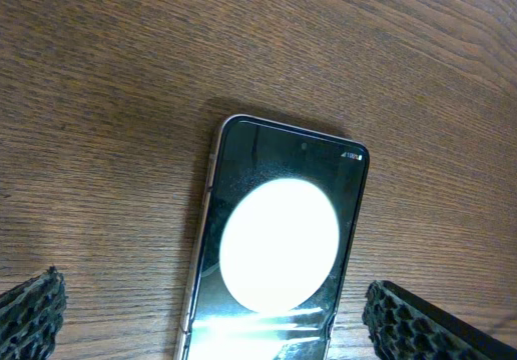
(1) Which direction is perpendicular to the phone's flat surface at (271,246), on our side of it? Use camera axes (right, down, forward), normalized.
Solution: [0.46, 0.14, -0.88]
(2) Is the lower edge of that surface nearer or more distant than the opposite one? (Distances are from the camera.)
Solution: more distant
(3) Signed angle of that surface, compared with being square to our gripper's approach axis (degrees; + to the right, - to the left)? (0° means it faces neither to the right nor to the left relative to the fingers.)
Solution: 22
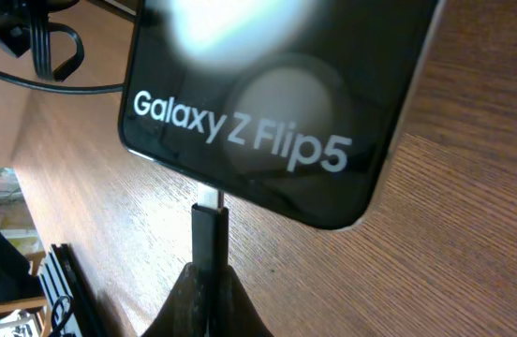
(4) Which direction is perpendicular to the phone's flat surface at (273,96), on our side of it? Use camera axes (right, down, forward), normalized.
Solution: [-0.37, 0.06, -0.93]
